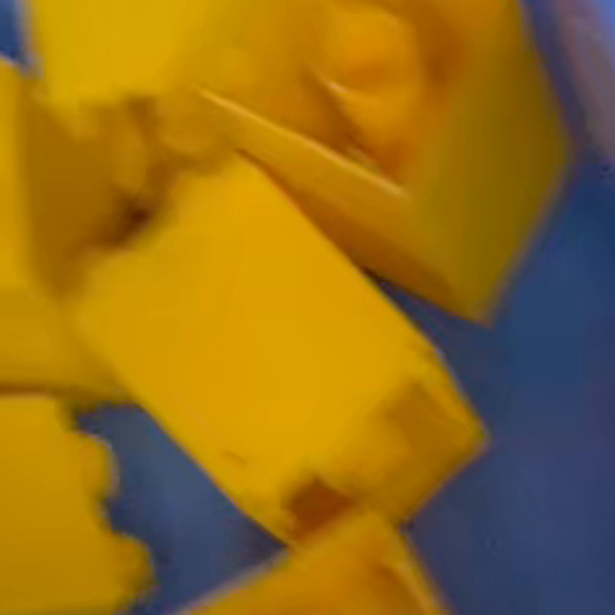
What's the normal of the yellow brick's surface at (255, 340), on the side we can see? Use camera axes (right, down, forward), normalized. [-0.34, -0.34, -0.88]
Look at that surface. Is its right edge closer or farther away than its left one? Closer.
